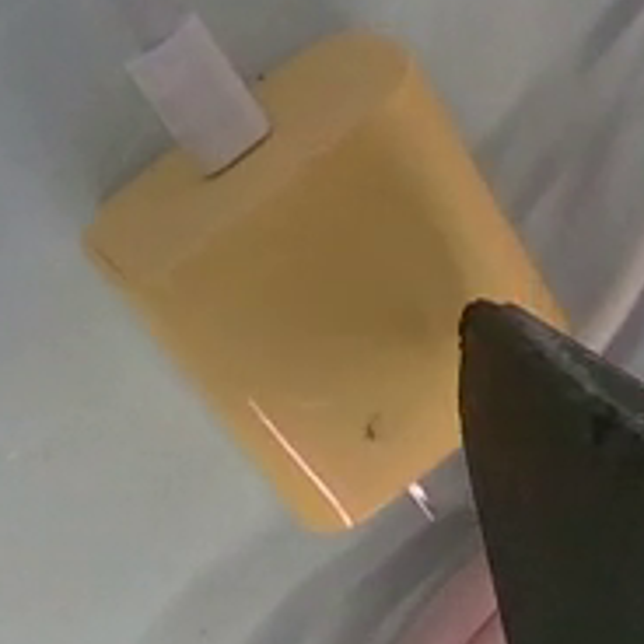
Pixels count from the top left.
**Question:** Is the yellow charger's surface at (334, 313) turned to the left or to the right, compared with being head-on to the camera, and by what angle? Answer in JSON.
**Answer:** {"direction": "right", "degrees": 25}

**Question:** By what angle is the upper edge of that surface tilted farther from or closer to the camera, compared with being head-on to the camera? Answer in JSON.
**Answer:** {"direction": "closer", "degrees": 21}

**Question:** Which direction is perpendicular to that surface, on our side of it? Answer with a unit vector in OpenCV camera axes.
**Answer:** (0.39, 0.33, -0.86)

